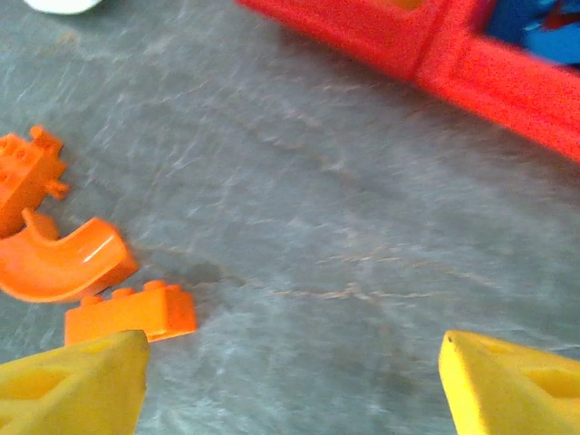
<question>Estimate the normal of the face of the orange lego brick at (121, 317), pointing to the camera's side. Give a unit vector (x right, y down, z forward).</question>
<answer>[-0.16, -0.31, -0.93]</answer>
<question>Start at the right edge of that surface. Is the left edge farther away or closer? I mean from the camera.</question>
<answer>farther away</answer>
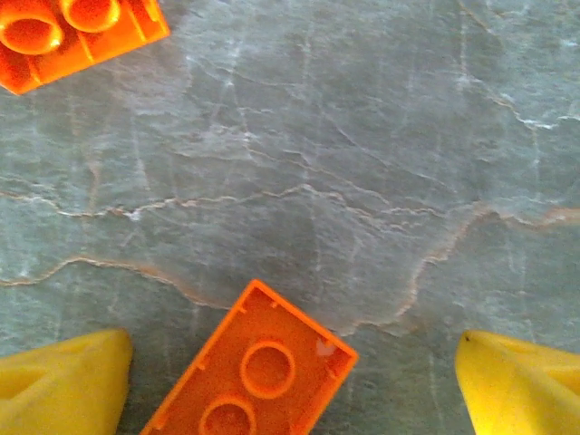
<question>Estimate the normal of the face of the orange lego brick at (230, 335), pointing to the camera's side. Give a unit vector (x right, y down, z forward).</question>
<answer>[0.12, -0.10, -0.99]</answer>
